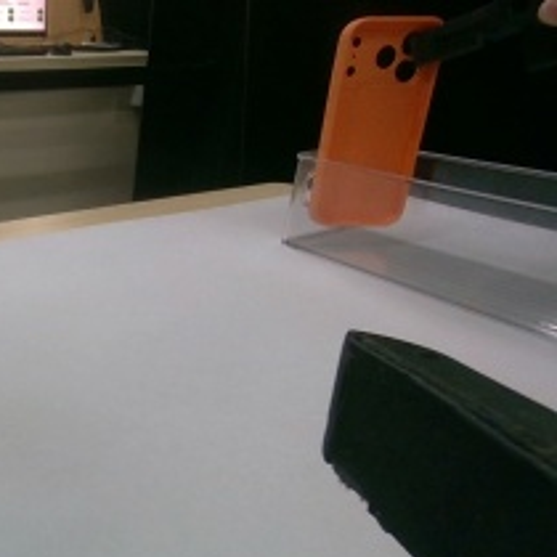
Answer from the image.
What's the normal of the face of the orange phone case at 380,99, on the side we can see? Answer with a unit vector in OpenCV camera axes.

(0.31, 0.29, -0.90)

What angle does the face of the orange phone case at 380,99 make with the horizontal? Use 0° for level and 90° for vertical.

83 deg.

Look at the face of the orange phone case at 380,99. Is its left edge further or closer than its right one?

Closer.

